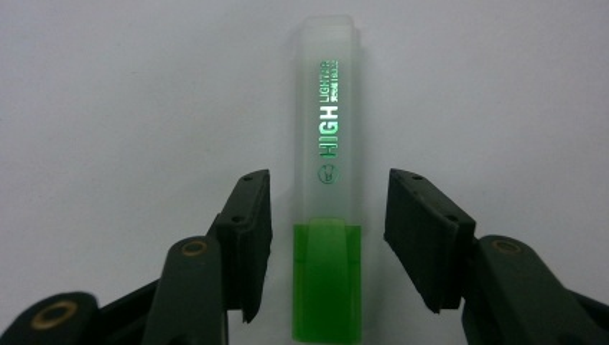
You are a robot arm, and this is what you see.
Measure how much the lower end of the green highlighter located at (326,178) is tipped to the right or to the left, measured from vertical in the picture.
to the right by 1°

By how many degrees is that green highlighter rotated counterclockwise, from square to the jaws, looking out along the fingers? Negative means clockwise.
0

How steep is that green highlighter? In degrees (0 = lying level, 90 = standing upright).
1°

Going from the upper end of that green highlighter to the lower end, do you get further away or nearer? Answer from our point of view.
nearer

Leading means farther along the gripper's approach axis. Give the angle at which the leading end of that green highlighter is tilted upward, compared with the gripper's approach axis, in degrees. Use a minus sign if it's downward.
62

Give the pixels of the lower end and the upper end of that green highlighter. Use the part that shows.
(328,342) and (325,17)

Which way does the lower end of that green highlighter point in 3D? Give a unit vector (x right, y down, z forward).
[0.00, 0.98, -0.18]

